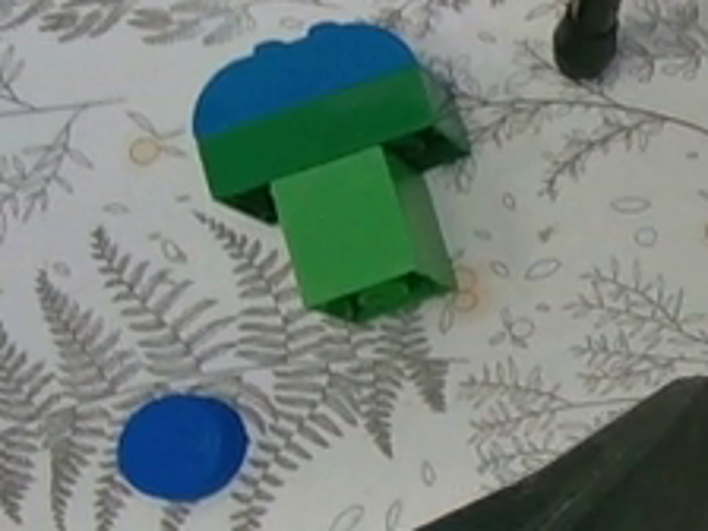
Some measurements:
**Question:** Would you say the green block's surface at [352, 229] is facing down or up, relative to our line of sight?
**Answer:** up

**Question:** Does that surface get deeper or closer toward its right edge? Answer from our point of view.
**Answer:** closer

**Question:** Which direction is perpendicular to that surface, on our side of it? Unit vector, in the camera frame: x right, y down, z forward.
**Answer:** x=-0.41, y=-0.21, z=-0.89

